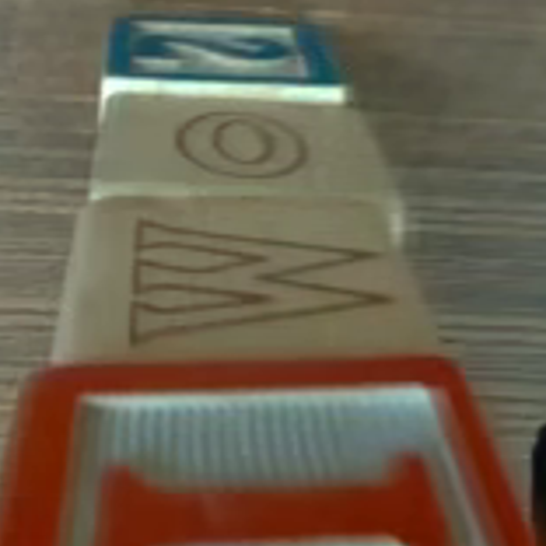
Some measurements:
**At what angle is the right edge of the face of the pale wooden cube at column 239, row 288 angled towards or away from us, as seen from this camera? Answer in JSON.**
{"direction": "away", "degrees": 6}

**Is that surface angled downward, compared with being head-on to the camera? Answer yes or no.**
no

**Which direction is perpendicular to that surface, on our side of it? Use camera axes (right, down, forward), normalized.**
x=0.06, y=-0.90, z=-0.44

